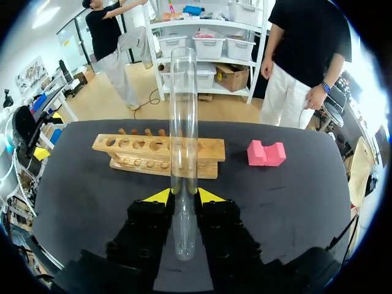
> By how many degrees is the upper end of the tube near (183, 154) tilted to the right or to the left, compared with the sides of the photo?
0 deg
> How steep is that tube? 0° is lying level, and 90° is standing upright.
31 deg
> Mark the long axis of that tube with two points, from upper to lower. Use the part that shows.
(185, 47) and (185, 260)
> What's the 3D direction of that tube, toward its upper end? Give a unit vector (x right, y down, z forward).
[0.00, -1.00, 0.04]
